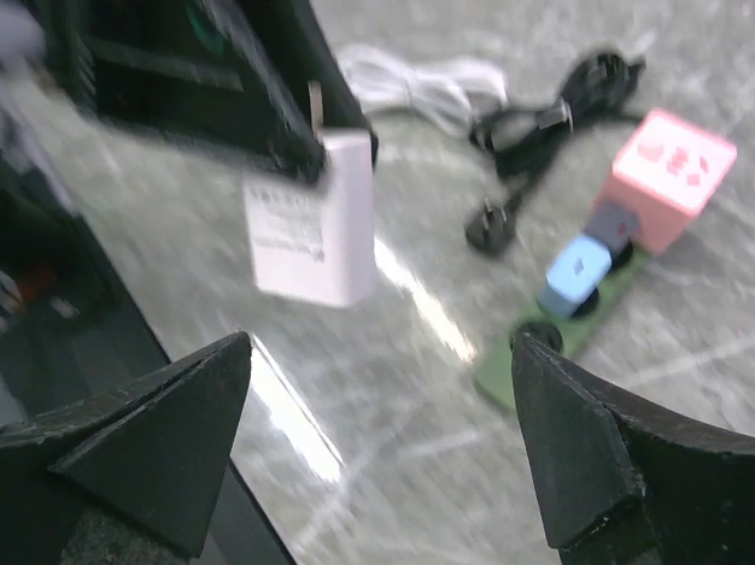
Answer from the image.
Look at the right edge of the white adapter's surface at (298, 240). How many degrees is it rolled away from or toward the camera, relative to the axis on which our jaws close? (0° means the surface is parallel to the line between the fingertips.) toward by 22 degrees
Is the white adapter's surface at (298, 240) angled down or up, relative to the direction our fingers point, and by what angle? up by 26 degrees
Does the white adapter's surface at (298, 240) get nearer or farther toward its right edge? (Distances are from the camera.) nearer
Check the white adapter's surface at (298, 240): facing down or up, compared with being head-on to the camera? down
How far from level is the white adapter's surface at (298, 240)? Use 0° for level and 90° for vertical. 45 degrees
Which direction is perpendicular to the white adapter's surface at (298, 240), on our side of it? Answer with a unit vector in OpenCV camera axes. (-0.42, 0.37, -0.83)
